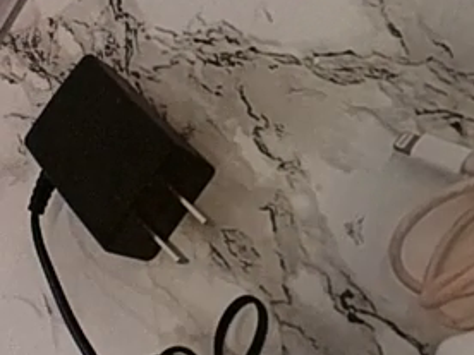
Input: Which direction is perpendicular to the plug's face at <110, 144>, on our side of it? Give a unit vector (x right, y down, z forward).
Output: x=-0.39, y=-0.24, z=-0.89
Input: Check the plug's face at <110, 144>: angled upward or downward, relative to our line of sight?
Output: upward
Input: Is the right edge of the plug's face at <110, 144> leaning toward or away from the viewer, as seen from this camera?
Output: toward the viewer
